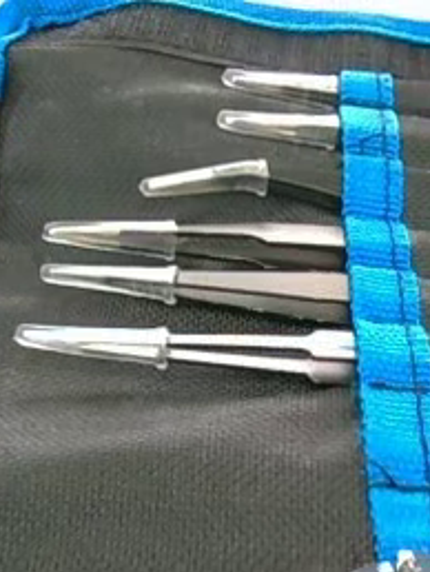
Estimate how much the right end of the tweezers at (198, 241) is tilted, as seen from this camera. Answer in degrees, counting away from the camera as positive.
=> -8
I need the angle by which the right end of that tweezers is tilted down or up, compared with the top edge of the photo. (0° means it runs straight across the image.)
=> Down by 3°
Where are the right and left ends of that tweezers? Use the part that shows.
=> (345, 249) and (45, 233)
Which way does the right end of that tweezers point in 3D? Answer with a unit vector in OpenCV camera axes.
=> x=0.99, y=0.04, z=-0.12
